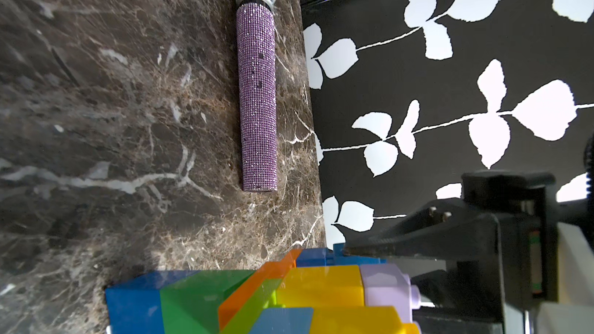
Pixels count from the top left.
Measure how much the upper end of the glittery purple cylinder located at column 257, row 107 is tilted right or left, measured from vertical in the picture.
Left by 1°
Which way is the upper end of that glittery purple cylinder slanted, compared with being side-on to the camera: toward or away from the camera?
Away
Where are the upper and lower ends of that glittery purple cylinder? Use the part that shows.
column 255, row 2 and column 258, row 191
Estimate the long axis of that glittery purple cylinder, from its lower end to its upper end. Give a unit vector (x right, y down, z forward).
[-0.01, -0.98, 0.18]
